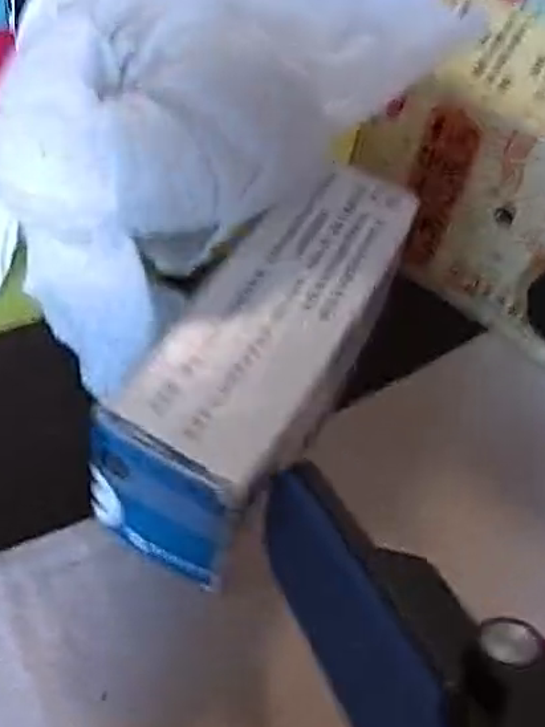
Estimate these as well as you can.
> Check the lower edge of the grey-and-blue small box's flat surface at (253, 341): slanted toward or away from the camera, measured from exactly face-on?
toward
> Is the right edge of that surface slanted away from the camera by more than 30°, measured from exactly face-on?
nope
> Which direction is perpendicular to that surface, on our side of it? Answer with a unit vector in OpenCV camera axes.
(0.23, -0.55, -0.81)
